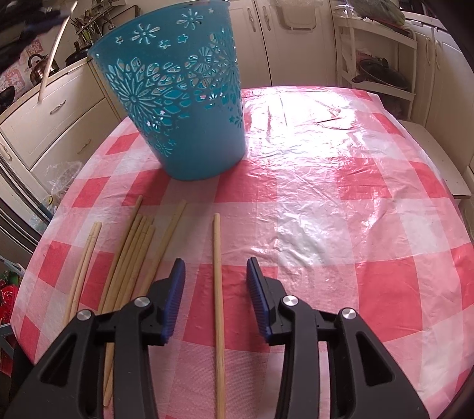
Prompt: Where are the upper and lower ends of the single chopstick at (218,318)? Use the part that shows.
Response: (215,213) and (221,418)

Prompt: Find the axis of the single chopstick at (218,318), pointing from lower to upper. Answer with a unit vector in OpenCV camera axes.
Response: x=-0.09, y=-0.76, z=0.64

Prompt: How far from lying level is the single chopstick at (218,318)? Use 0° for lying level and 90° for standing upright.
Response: 1°.

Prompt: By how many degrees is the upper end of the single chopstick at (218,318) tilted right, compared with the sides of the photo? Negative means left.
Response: -2

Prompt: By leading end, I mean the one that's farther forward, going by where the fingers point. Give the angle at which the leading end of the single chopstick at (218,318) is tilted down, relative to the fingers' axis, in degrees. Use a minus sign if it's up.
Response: -37

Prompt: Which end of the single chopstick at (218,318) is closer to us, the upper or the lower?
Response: Lower.

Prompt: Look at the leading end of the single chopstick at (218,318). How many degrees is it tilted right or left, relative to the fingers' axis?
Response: Left by 2°.

